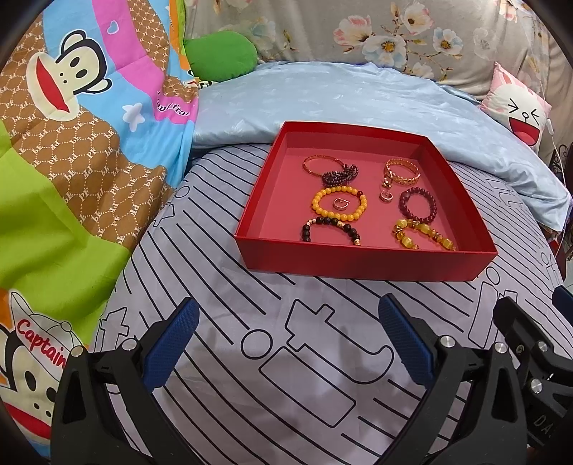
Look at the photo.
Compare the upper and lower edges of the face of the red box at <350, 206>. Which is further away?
The upper edge.

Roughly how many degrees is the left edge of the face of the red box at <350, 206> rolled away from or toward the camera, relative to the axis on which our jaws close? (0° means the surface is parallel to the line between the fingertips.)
Away from the camera by 4 degrees.

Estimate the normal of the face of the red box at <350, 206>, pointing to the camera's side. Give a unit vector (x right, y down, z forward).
x=-0.06, y=-0.65, z=-0.76

